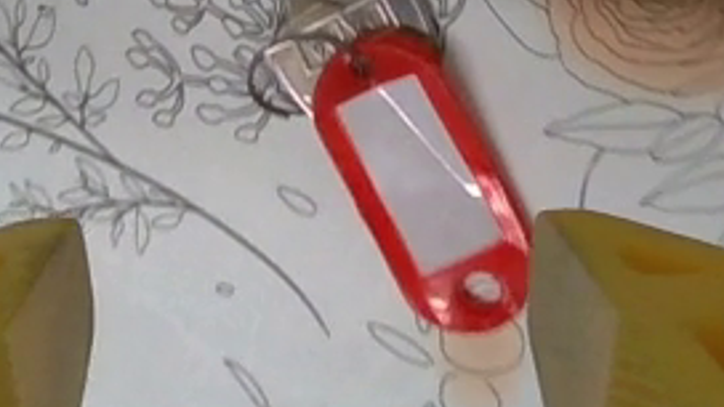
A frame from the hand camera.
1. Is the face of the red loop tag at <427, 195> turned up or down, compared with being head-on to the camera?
down
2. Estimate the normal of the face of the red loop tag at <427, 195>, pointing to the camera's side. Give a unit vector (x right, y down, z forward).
[-0.07, 0.41, -0.91]
